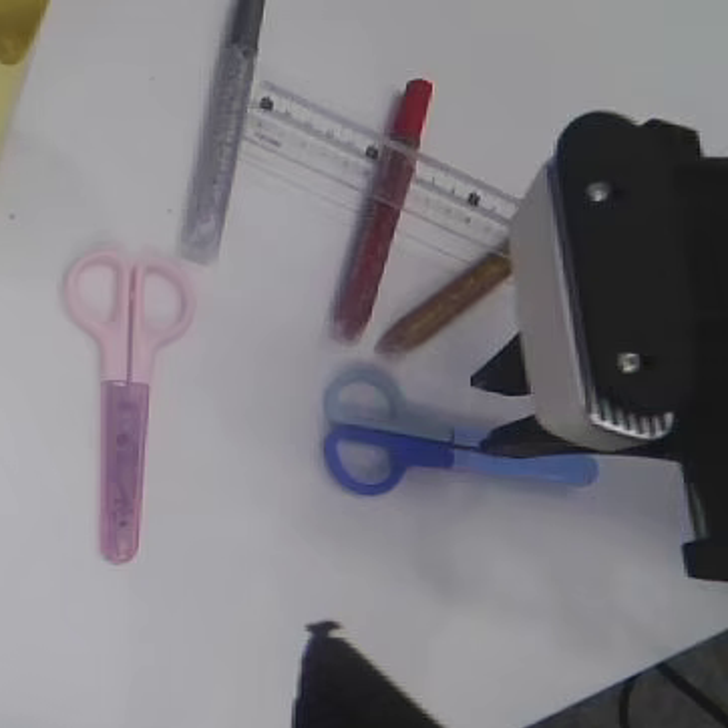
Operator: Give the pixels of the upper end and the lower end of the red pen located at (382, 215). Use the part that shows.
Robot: (422, 80) and (345, 341)
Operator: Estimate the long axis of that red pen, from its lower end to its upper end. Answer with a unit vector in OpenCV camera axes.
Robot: x=0.22, y=-0.86, z=0.46
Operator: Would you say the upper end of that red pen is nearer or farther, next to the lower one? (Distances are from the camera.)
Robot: Farther.
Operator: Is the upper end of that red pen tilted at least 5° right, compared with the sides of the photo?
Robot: Yes.
